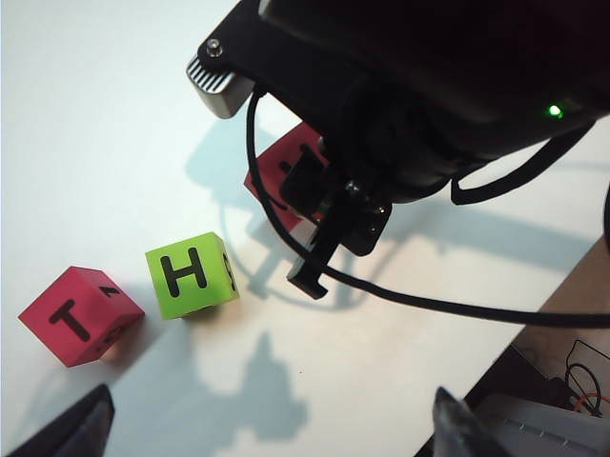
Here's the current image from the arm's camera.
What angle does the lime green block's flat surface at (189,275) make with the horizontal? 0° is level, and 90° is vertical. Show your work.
Normal (right, down, forward): (0.03, -0.18, -0.98)
Up: (0.03, -0.17, -0.98)
Result: 0 deg.
